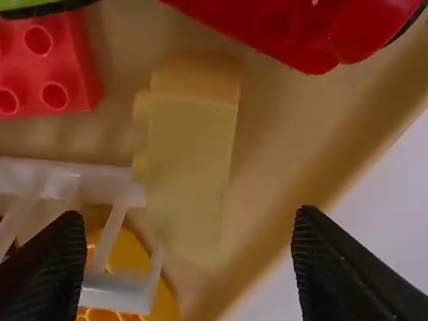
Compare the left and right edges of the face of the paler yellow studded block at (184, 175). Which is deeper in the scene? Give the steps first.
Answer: Normal (right, down, forward): (-0.16, 0.54, -0.83)
Result: Left.
